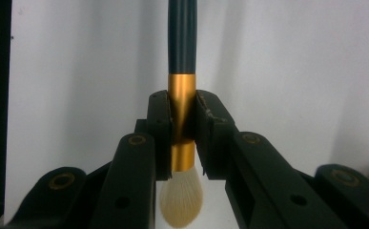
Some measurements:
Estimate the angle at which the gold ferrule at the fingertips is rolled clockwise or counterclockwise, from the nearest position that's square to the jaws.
3 degrees CCW.
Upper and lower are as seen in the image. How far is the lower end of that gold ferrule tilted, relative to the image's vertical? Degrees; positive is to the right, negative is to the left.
1
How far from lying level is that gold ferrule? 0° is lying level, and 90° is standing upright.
8 degrees.
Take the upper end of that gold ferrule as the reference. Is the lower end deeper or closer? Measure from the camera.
Deeper.
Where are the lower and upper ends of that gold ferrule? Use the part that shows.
(x=183, y=171) and (x=180, y=74)
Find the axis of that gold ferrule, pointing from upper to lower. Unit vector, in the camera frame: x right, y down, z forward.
[0.02, 0.97, 0.25]
